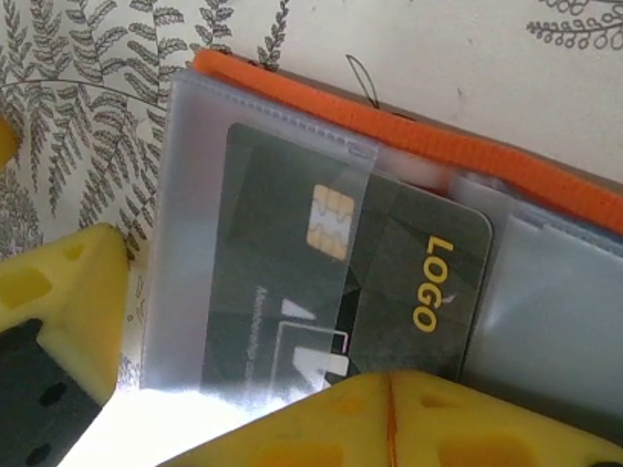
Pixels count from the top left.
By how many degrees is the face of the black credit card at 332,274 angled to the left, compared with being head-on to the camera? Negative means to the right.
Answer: 41
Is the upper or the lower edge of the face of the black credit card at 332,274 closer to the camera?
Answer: Upper.
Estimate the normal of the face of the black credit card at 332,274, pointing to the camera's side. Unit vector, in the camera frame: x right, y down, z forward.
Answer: [-0.67, 0.18, -0.72]
